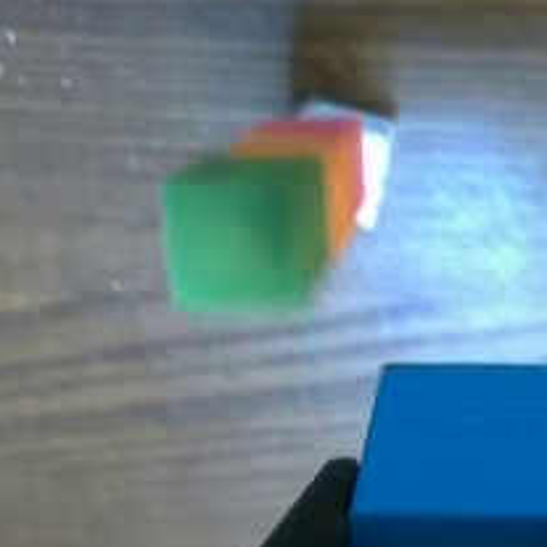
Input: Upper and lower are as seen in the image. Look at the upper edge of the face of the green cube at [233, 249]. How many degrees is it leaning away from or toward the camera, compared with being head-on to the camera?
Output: Toward the camera by 16°.
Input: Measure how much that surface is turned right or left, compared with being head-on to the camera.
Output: Left by 11°.
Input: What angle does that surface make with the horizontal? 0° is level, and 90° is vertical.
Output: 6°.
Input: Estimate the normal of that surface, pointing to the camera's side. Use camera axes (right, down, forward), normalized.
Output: (-0.15, 0.30, -0.94)
